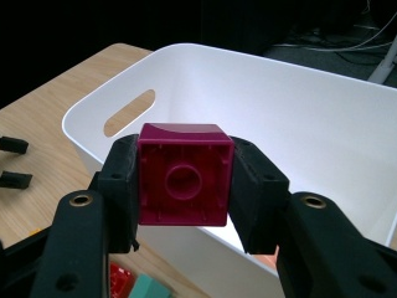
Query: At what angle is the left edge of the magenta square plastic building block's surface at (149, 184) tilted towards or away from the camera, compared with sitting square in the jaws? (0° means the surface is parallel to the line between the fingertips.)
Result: 0°
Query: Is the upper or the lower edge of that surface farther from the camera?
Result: lower
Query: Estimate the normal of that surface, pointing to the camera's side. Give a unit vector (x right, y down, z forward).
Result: [0.15, 0.20, -0.97]
